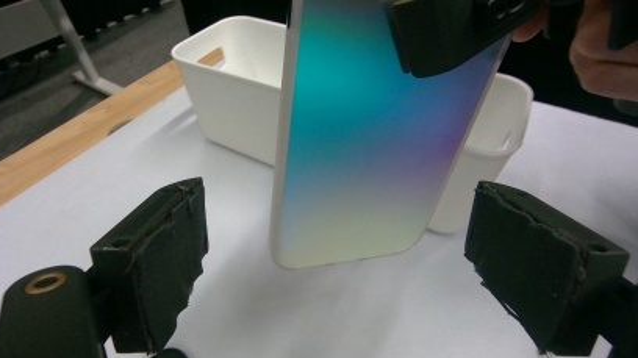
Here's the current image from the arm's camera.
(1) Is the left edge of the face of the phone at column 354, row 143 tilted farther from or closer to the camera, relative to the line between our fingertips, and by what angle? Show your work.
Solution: Normal (right, down, forward): [0.26, 0.57, -0.78]
Line between the fingertips: [1.00, 0.01, 0.04]
Result: Closer to the camera by 14 degrees.
